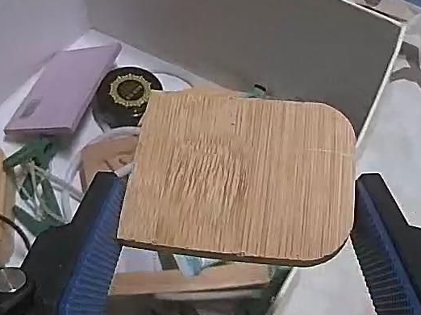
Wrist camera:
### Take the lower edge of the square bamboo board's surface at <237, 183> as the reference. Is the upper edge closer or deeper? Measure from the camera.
Deeper.

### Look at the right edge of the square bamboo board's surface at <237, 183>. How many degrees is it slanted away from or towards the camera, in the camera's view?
5 deg towards.

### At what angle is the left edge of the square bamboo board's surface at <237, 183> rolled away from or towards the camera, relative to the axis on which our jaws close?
5 deg away.

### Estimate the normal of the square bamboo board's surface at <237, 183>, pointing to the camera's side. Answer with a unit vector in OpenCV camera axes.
[-0.13, -0.42, -0.90]

